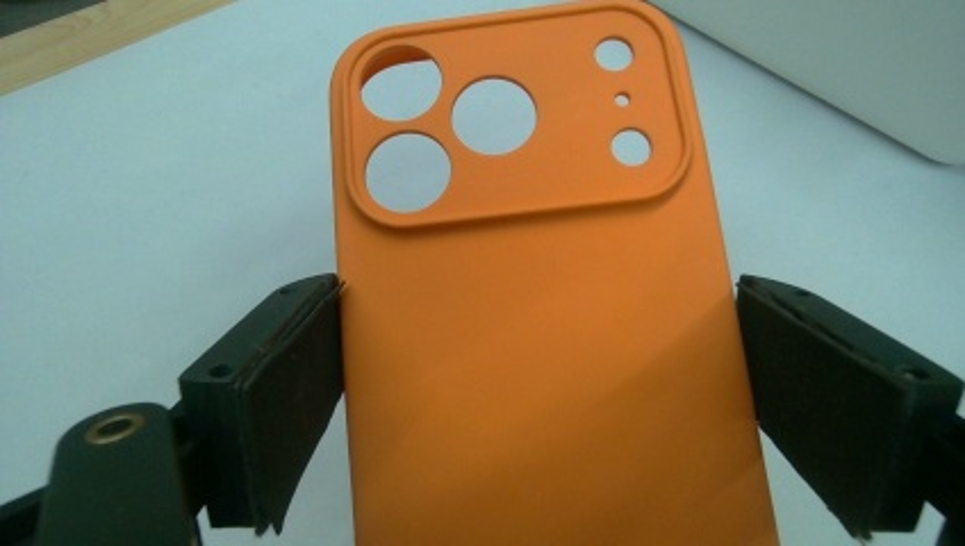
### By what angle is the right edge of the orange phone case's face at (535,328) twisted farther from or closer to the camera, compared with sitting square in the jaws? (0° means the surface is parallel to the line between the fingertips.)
3 degrees closer

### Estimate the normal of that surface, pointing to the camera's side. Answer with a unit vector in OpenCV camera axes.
[-0.05, -0.12, -0.99]

